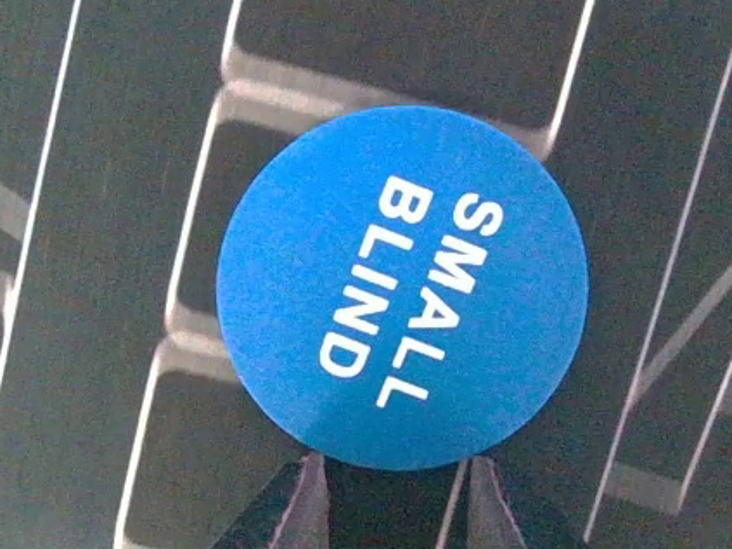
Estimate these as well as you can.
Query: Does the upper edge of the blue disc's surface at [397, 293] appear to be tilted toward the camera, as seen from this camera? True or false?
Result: true
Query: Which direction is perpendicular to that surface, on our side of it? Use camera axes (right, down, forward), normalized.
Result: [-0.03, 0.13, -0.99]
